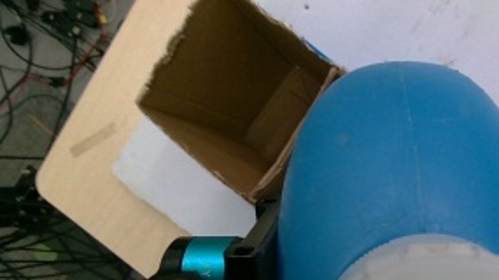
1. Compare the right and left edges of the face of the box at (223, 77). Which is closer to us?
left
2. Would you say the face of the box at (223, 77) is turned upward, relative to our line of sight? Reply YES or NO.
NO
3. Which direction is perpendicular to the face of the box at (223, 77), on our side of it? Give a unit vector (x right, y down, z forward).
[0.72, 0.57, -0.39]
